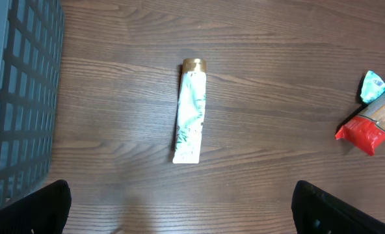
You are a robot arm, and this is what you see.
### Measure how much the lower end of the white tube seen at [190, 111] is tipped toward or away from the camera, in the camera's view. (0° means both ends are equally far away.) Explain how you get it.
Ends: lower [187, 164]; upper [194, 58]
Axis, upper to lower (right, down, forward): [-0.07, 1.00, -0.07]
Result: 6° toward.

